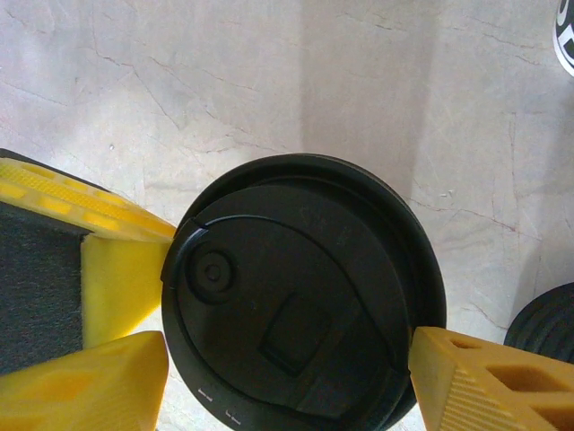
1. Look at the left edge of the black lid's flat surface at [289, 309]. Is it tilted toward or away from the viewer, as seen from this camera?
Away.
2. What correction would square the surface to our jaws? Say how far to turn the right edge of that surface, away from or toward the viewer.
Turn it 14 degrees away from the viewer.
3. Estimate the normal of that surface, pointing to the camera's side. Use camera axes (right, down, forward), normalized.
(-0.23, 0.05, -0.97)
